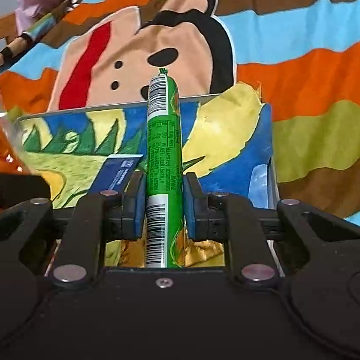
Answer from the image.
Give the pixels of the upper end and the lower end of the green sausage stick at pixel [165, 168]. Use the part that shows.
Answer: [164, 68] and [165, 268]
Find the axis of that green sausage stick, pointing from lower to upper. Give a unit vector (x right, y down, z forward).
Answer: (-0.03, -0.89, 0.46)
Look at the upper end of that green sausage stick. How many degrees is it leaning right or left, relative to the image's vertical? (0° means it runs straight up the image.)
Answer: 0°
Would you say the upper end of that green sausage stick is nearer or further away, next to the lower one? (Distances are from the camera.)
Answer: Further away
